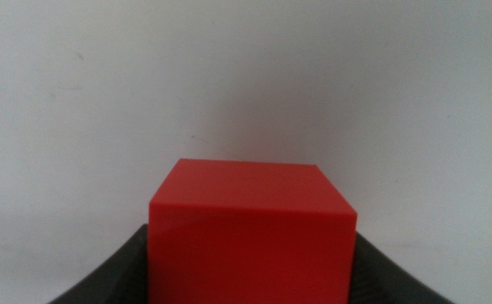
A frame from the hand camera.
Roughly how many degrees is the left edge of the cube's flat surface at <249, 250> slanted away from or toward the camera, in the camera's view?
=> Toward the camera by 2°
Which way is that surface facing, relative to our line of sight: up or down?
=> Down
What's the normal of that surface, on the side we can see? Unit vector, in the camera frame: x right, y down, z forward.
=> x=0.03, y=0.13, z=-0.99
